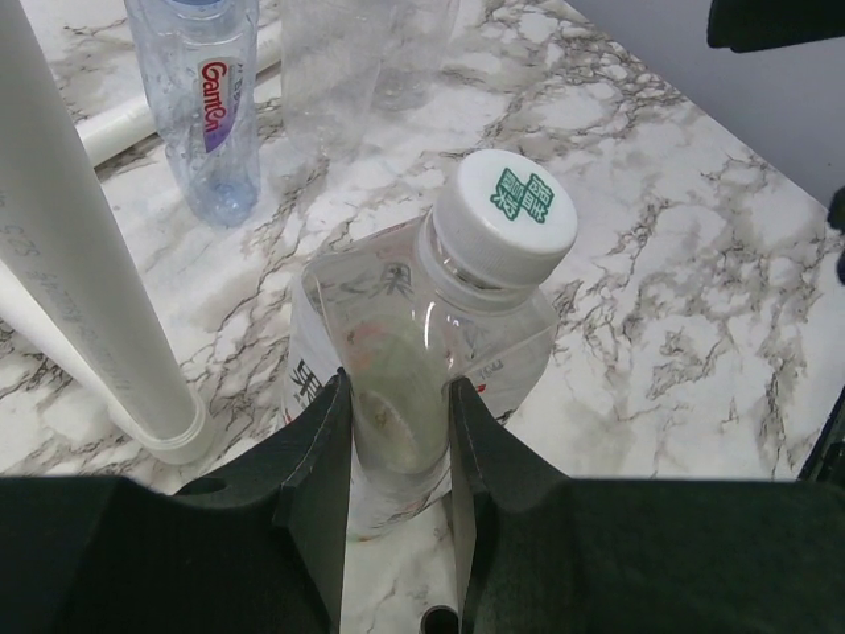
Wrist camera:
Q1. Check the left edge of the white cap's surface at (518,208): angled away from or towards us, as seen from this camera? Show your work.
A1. Normal (right, down, forward): x=0.33, y=-0.49, z=-0.80
Result: towards us

